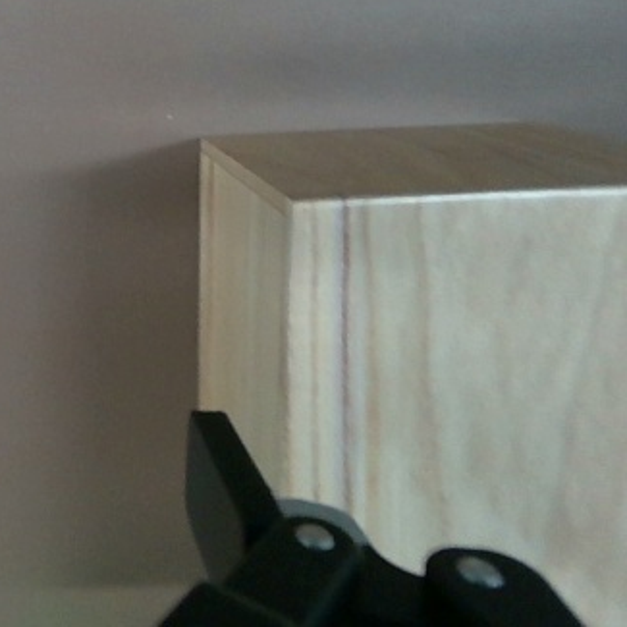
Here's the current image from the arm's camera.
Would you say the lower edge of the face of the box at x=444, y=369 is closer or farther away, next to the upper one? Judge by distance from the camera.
farther away
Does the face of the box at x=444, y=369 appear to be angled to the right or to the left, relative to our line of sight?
to the right
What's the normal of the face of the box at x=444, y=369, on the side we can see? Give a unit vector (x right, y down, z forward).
[0.34, 0.37, -0.87]
